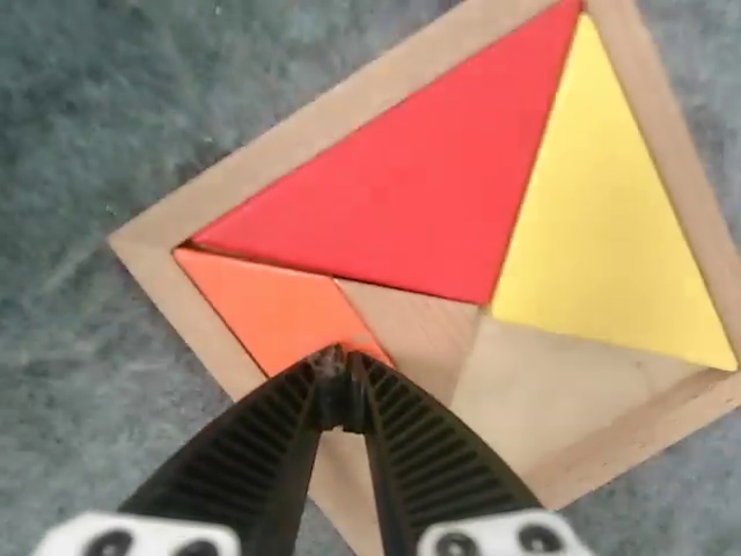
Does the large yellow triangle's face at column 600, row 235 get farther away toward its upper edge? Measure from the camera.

no

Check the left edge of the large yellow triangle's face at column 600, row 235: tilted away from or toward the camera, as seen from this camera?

toward

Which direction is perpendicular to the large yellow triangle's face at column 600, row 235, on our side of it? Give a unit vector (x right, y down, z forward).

(0.13, 0.27, -0.95)

